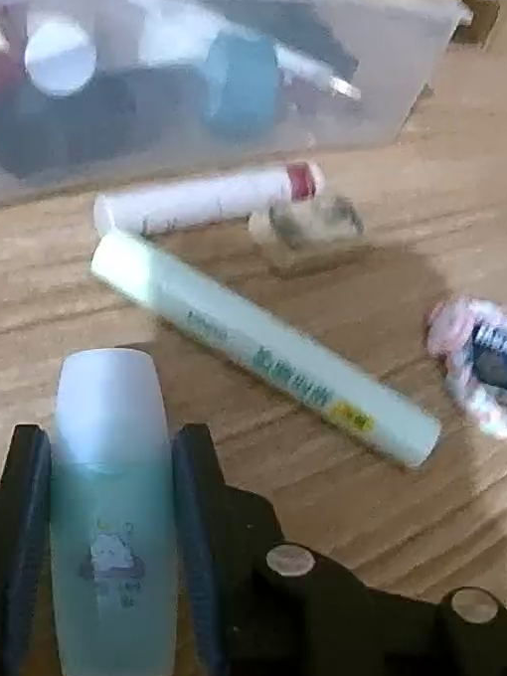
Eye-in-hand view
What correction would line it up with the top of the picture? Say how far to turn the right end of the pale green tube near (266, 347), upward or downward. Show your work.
Ends: right (429, 453); left (99, 243)
Result: turn it upward by 32°
